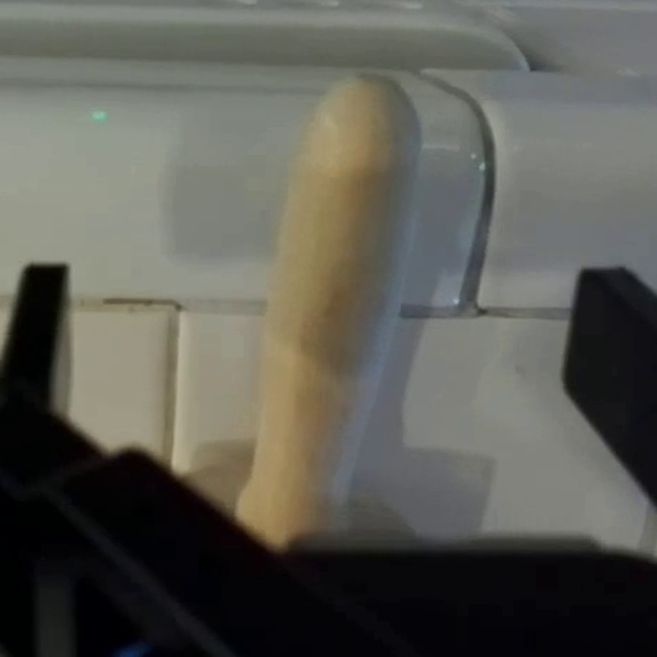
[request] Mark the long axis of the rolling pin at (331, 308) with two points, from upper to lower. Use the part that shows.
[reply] (370, 75) and (289, 549)
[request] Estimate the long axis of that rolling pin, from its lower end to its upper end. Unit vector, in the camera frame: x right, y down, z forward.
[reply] [0.16, -0.90, -0.40]
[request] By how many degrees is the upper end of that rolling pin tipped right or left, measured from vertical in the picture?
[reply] 10 degrees right
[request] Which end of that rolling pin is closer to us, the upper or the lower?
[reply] Upper
